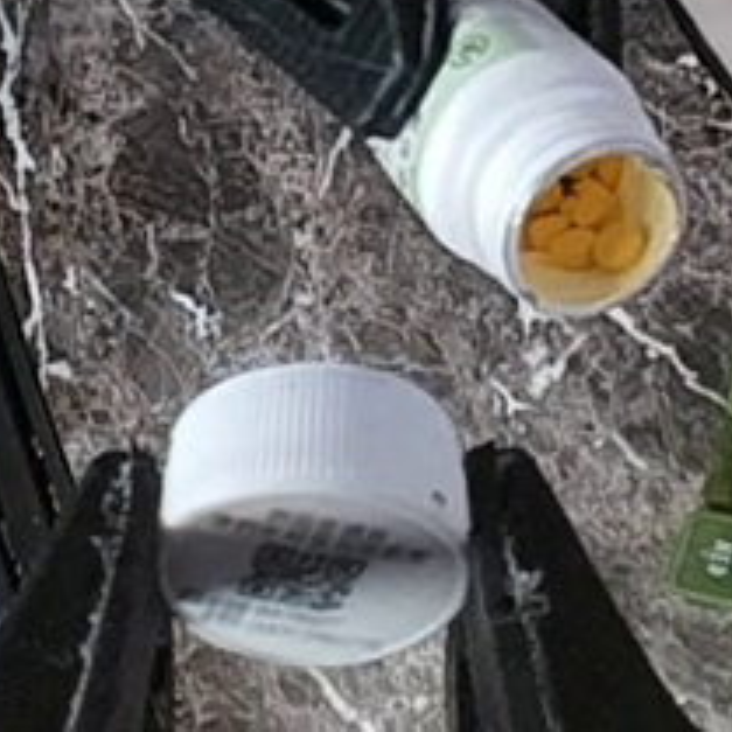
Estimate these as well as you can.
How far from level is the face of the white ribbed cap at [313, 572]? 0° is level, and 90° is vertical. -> 60°
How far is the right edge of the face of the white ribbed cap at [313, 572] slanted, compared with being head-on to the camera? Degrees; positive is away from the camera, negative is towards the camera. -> 0
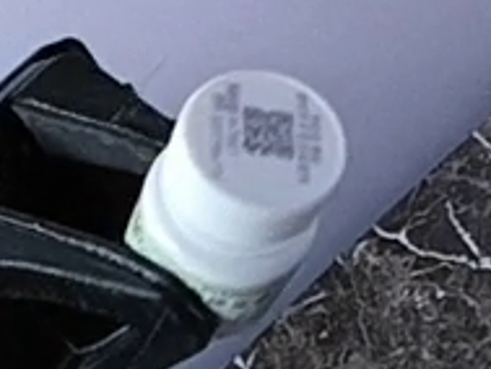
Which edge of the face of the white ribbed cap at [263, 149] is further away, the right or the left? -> Right
